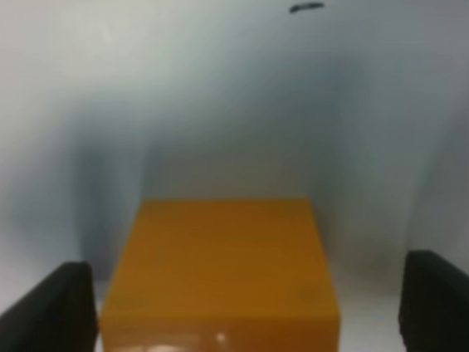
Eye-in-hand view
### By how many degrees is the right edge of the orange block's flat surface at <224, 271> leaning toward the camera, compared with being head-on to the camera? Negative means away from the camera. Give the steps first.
Normal (right, down, forward): (-0.01, -0.90, -0.43)
Result: 2

